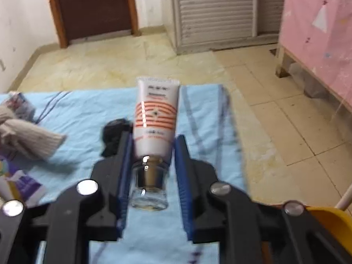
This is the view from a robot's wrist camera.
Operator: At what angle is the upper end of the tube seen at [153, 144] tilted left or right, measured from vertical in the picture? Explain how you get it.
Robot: Ends: upper [157, 78]; lower [148, 210]
Result: 4 deg right
